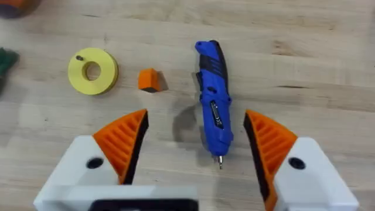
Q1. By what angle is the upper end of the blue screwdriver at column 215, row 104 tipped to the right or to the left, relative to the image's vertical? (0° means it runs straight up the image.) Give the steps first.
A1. Ends: upper column 209, row 39; lower column 221, row 169
Result: 5° to the left

